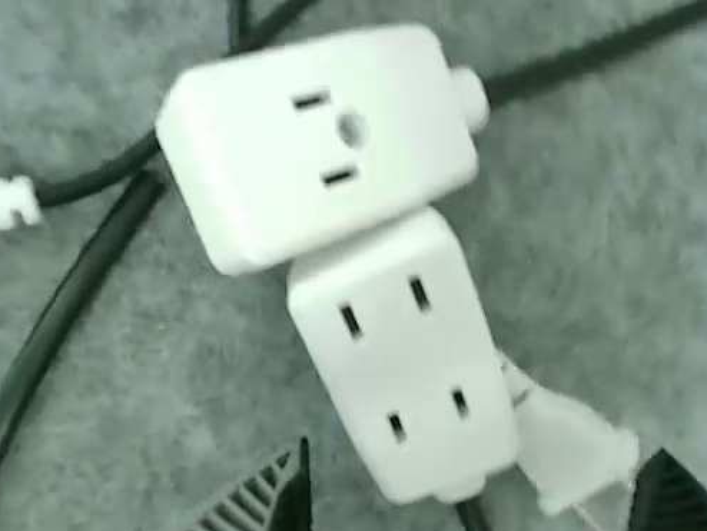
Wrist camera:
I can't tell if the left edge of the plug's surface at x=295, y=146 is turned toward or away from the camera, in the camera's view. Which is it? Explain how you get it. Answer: Normal (right, down, forward): x=0.41, y=-0.07, z=-0.91
Result: Toward the camera.
